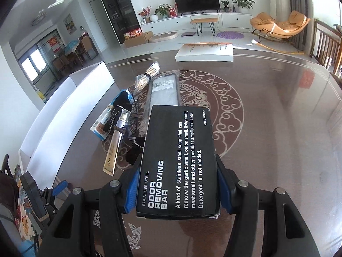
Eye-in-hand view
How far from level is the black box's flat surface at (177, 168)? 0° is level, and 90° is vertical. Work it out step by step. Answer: Normal (right, down, forward): [0.00, -0.60, -0.80]
Up: [-0.26, -0.58, -0.77]
Result: 15°
